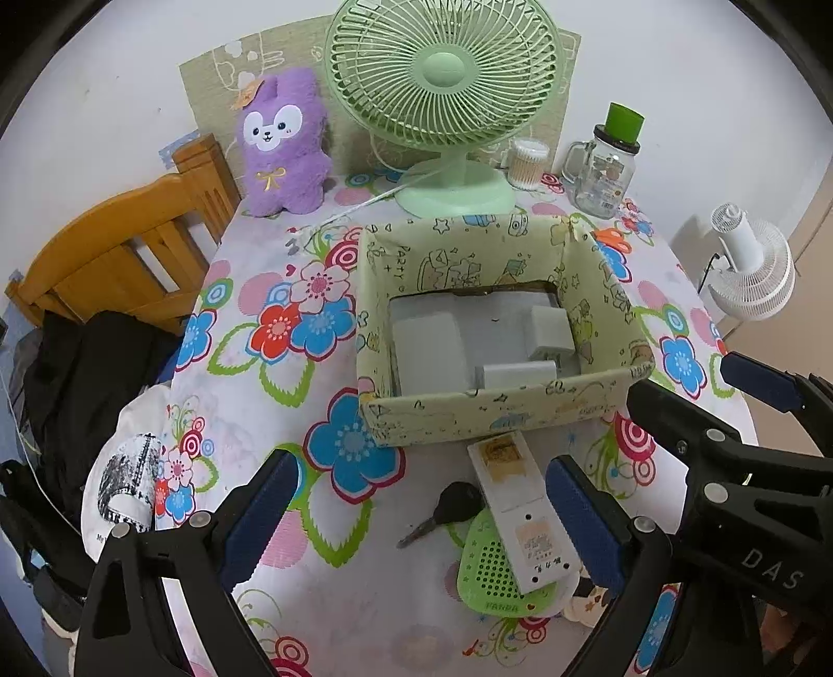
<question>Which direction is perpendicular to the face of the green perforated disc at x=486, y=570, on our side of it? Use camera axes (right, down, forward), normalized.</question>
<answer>[-0.21, -0.74, -0.64]</answer>
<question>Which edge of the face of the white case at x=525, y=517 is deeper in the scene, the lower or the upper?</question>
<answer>Upper</answer>
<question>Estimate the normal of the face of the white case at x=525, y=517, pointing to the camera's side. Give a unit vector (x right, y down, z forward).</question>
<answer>[-0.15, -0.72, -0.67]</answer>
